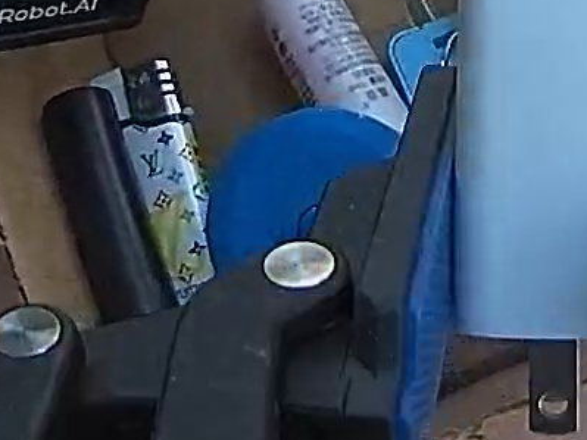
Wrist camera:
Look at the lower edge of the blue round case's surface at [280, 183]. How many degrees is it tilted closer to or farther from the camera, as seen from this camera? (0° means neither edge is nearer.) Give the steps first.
Normal (right, down, forward): [-0.28, -0.07, -0.96]
Result: Closer to the camera by 6°

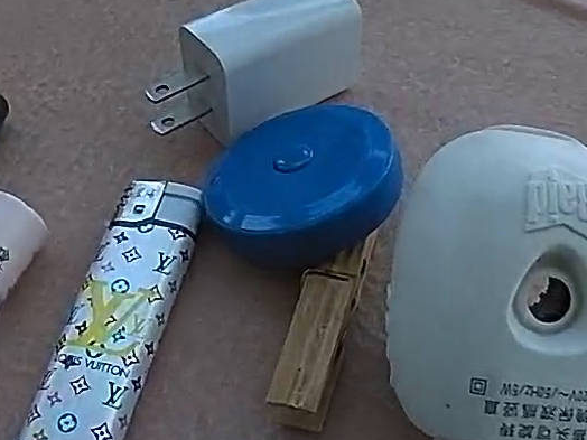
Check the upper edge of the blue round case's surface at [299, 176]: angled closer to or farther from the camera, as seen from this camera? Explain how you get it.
Normal (right, down, forward): [-0.29, -0.68, -0.68]
Result: Farther from the camera

